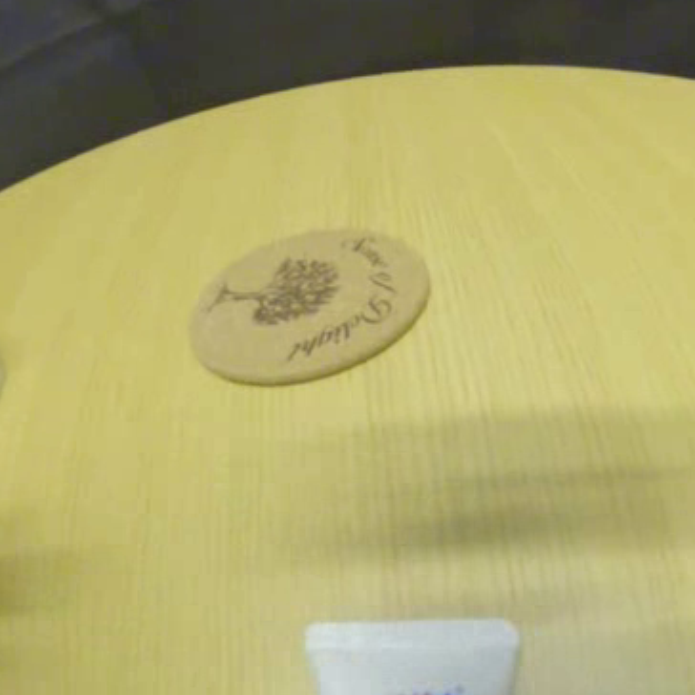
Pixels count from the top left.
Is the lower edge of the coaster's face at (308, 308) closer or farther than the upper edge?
Closer

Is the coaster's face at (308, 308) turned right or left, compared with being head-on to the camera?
Left

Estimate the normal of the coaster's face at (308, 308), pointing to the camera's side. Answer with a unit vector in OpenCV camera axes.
(-0.19, -0.65, -0.74)

